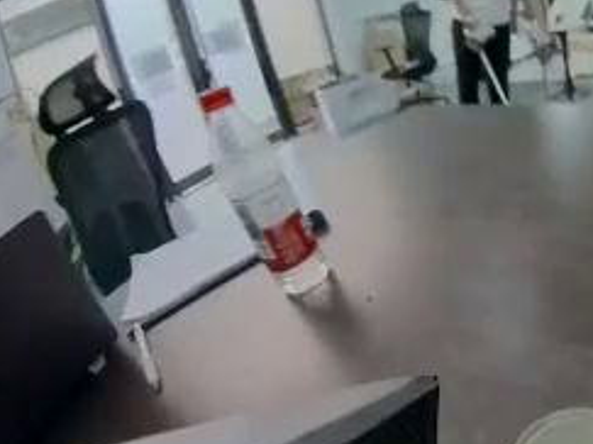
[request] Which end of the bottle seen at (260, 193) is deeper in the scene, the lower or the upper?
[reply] lower
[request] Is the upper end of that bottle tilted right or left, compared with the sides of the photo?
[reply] left
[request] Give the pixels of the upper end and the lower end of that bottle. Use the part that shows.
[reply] (212, 89) and (314, 289)
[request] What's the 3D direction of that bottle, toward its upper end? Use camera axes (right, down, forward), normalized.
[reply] (-0.44, -0.85, -0.30)
